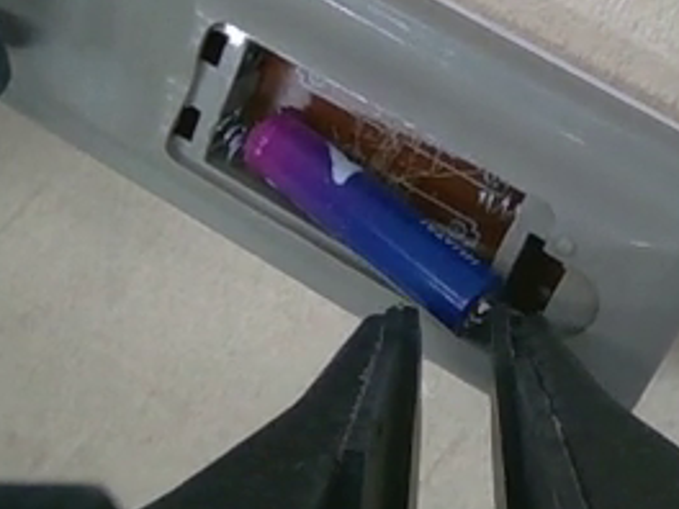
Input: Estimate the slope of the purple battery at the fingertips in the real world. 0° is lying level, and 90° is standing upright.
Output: 8 degrees
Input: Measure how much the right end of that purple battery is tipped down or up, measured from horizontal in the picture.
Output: 39 degrees down
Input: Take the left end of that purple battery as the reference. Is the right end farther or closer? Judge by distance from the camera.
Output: closer
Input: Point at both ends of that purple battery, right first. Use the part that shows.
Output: (480,310) and (252,127)
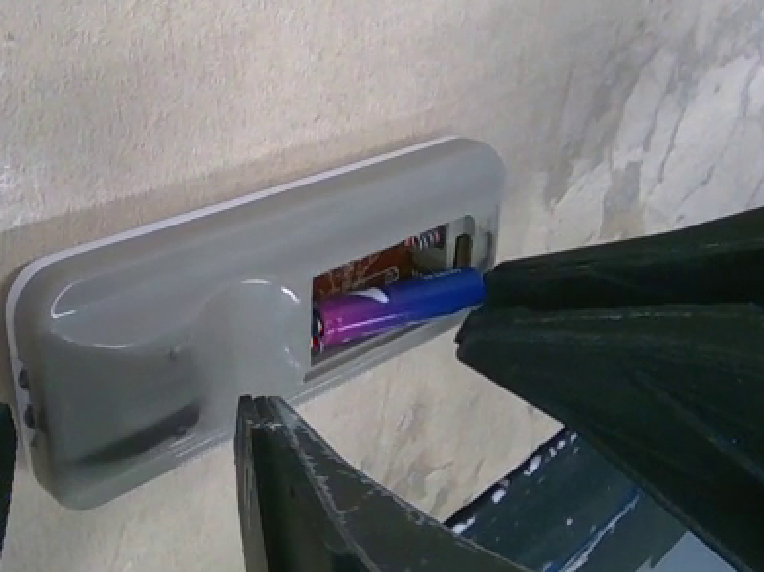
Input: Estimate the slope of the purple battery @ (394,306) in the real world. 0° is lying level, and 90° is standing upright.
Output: 12 degrees
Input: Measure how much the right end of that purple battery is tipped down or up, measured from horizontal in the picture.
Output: 13 degrees up
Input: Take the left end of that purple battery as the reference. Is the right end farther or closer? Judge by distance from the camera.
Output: farther
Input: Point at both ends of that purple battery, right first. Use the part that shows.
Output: (484,285) and (308,326)
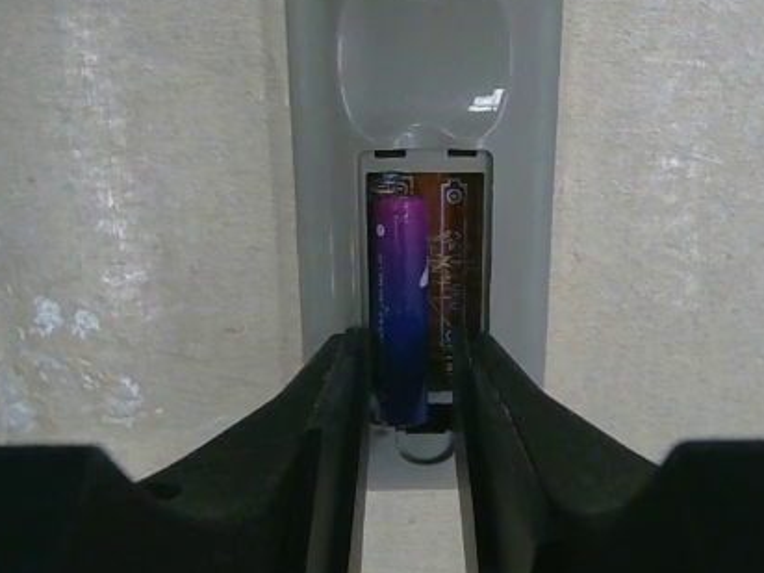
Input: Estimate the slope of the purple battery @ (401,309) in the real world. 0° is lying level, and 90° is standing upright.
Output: 9 degrees
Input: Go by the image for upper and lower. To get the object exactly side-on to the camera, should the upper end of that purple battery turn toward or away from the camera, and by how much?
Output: turn it 19 degrees away from the camera
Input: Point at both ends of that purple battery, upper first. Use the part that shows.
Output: (401,197) and (401,425)
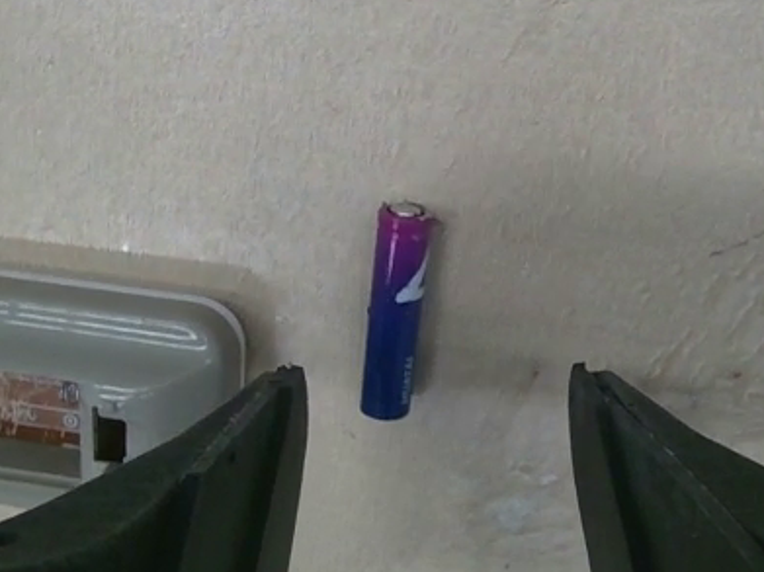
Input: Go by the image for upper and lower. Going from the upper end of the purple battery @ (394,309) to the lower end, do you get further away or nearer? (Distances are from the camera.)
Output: further away
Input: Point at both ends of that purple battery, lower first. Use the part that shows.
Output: (382,419) and (407,202)
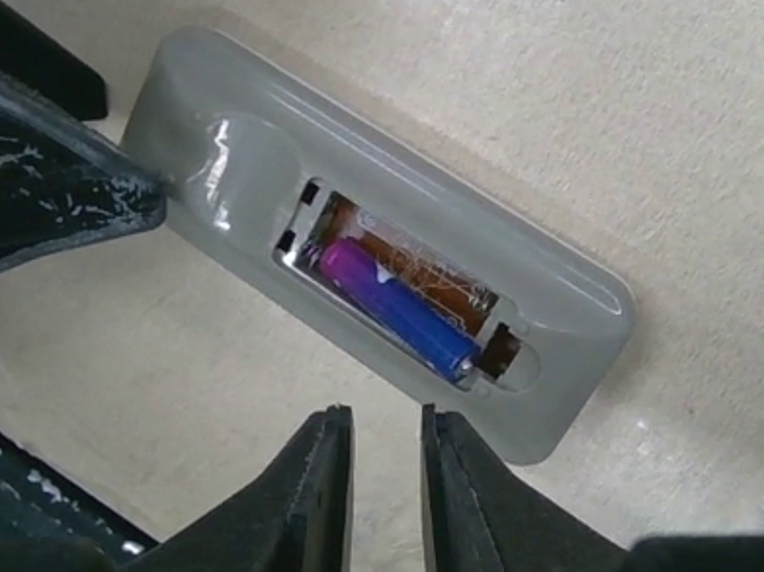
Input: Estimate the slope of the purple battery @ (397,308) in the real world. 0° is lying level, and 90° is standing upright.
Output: 11 degrees
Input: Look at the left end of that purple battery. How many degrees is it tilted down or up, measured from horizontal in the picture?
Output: 40 degrees up
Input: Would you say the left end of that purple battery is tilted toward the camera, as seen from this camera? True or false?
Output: false
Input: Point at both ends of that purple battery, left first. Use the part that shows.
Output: (325,248) and (470,368)
